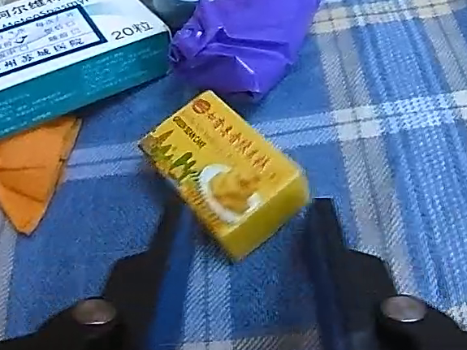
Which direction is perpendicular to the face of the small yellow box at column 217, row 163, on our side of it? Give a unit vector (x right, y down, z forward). (-0.21, -0.45, -0.87)
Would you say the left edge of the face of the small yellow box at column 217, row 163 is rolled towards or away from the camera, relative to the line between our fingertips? away
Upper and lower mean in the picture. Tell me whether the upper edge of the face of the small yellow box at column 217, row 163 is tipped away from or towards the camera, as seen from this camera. away
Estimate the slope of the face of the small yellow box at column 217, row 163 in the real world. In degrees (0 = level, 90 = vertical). 3 degrees
